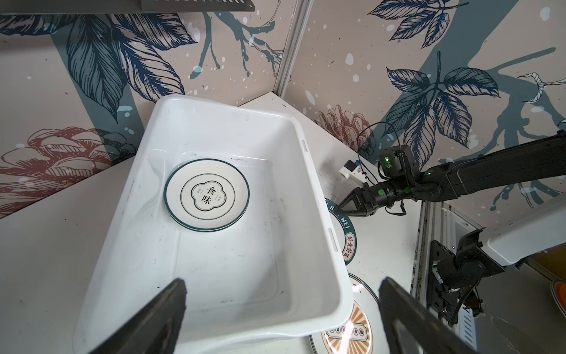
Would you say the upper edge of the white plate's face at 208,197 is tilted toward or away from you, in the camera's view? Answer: away
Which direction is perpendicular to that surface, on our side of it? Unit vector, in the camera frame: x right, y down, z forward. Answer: [0.35, -0.50, -0.79]
